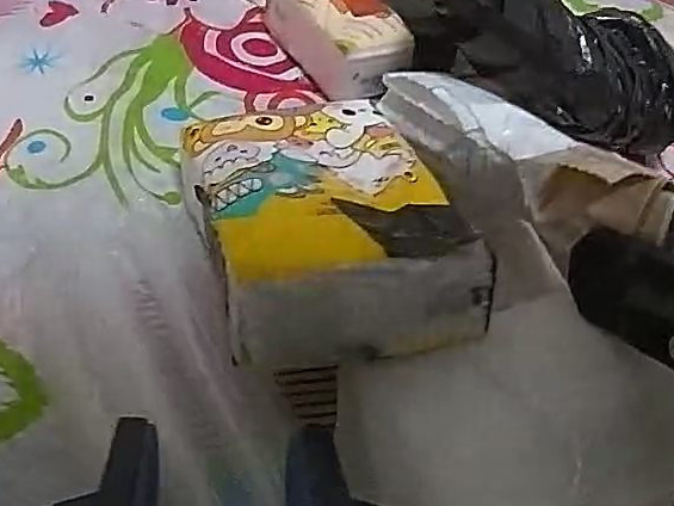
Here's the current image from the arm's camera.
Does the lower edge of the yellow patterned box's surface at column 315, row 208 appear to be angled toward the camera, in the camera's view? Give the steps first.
Normal (right, down, forward): [0.05, -0.78, -0.63]
Result: yes
